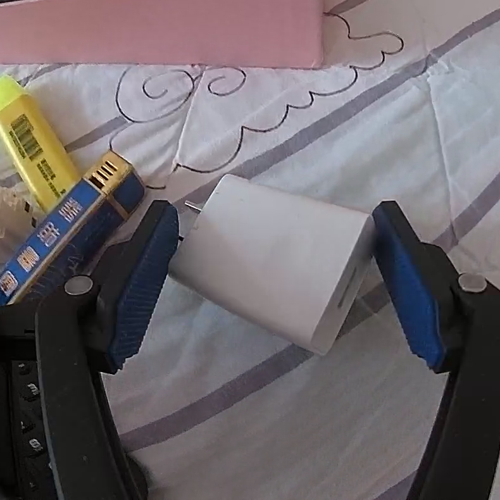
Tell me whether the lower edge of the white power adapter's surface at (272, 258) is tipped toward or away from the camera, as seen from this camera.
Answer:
Toward.
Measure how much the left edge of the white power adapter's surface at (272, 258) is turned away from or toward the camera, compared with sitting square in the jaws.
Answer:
Away by 17 deg.
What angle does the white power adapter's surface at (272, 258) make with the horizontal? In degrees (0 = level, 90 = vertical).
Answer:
12 deg.
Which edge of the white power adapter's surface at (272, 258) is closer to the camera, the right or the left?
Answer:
Right.
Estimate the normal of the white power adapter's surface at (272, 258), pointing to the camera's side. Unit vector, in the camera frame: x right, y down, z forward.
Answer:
[-0.33, -0.34, -0.88]
